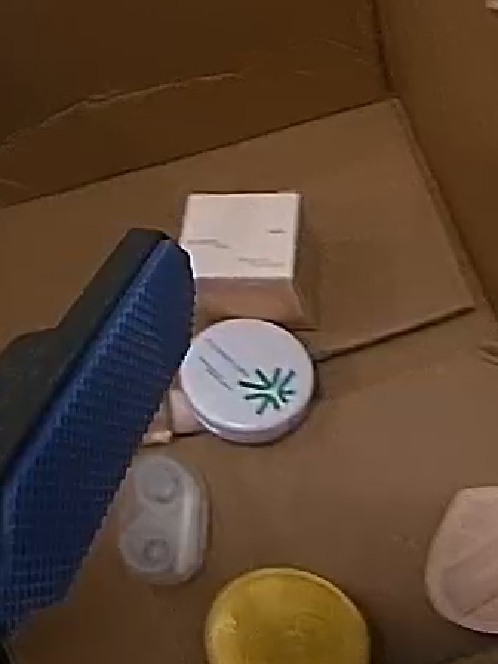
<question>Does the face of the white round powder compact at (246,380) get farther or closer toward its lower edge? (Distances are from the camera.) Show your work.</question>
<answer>Normal (right, down, forward): (-0.12, -0.45, -0.89)
Result: closer</answer>
